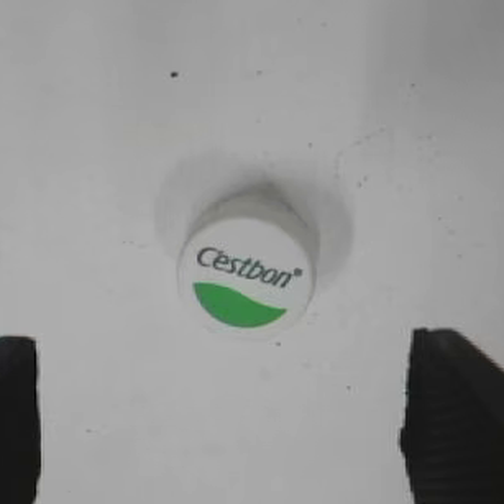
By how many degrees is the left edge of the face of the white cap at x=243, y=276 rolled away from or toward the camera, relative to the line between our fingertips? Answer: 8 degrees away
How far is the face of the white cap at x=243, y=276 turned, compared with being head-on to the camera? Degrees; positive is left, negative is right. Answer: 6
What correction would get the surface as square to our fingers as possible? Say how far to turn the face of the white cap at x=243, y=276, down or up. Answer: Turn it 6 degrees down
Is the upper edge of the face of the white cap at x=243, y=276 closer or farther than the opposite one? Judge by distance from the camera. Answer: Closer
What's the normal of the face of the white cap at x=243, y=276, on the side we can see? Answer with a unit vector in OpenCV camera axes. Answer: (-0.09, 0.34, -0.94)
